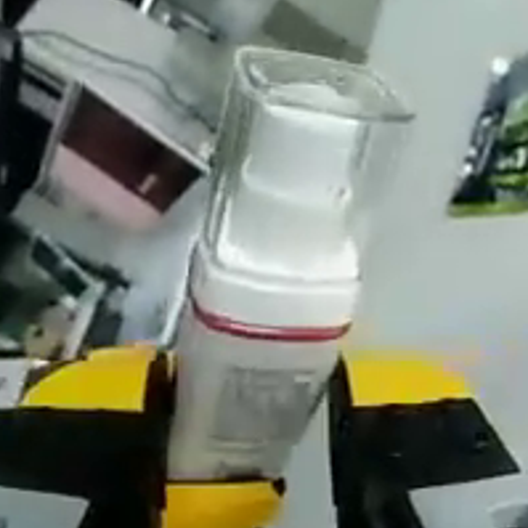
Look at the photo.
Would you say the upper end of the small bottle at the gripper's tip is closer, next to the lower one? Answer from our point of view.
Yes
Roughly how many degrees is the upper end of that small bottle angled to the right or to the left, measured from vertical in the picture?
13° right
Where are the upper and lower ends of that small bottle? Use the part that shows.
[321, 58] and [222, 490]
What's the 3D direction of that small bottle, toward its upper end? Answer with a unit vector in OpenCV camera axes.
x=0.18, y=-0.85, z=-0.50
